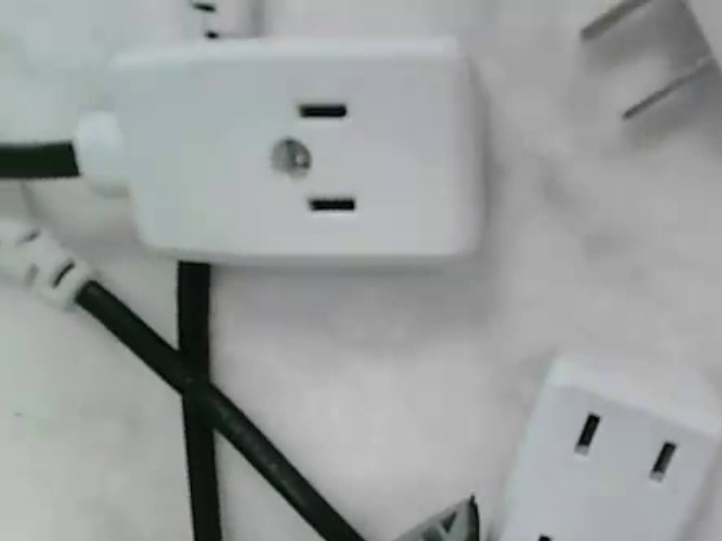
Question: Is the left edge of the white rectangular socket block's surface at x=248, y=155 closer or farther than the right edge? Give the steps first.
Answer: Normal (right, down, forward): x=-0.21, y=0.24, z=-0.95
Result: farther

